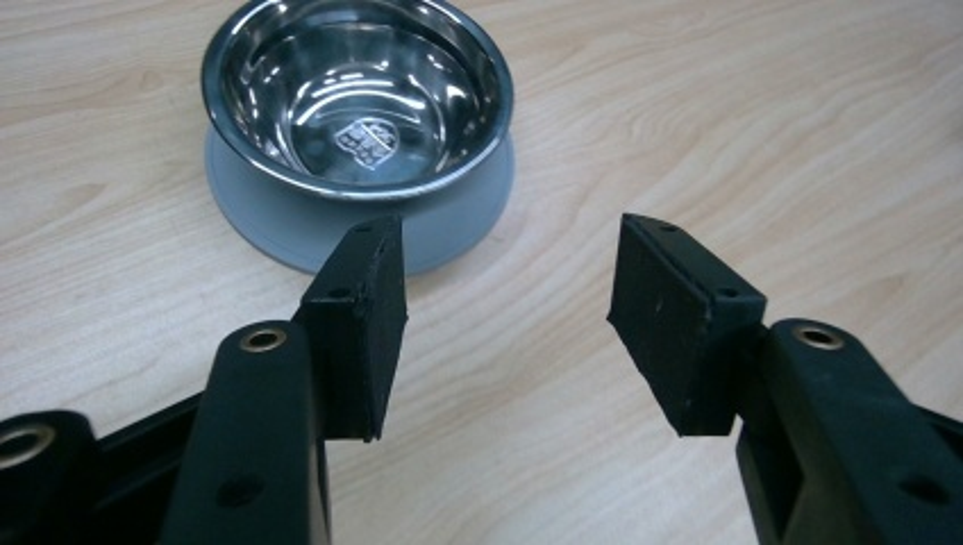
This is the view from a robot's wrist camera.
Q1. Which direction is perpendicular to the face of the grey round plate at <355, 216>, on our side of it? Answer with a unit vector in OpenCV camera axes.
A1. [0.19, -0.44, -0.88]

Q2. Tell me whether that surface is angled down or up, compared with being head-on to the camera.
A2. up

